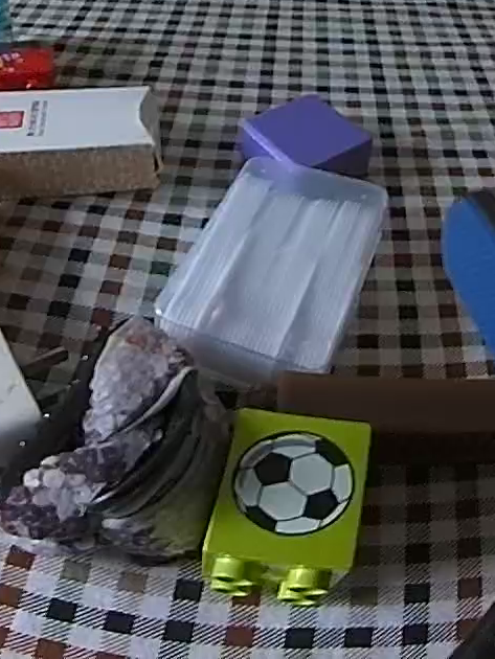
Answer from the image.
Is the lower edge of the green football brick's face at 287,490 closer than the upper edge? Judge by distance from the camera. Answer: yes
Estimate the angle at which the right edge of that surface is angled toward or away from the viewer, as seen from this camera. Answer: away by 3 degrees
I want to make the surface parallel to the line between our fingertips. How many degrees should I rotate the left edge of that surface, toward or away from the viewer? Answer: turn it toward the viewer by 4 degrees
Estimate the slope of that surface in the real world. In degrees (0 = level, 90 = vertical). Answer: 2 degrees
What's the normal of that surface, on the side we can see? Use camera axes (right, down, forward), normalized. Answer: (0.00, -0.55, -0.83)
